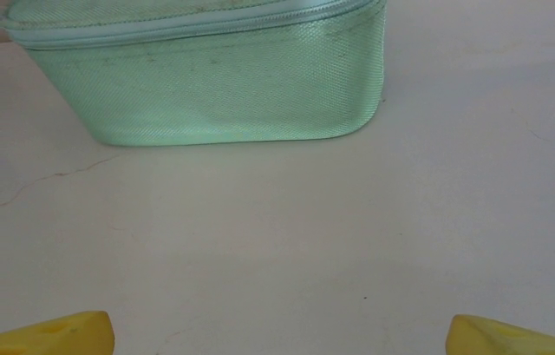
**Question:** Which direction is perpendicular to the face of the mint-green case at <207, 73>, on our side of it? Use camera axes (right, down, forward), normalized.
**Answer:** [-0.10, 0.75, -0.65]

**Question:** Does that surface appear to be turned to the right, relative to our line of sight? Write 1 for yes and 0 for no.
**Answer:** 0

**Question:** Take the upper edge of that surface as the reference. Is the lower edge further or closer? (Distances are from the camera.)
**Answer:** further

